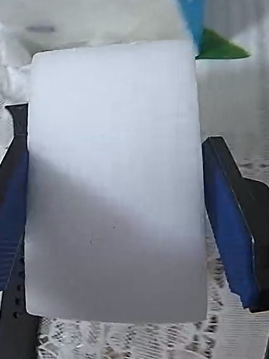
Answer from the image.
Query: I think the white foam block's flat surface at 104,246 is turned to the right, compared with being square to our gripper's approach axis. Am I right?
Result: no
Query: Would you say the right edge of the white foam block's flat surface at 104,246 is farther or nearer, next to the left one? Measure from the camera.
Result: nearer
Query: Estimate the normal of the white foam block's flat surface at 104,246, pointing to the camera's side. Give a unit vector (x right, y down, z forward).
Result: [-0.19, 0.04, -0.98]
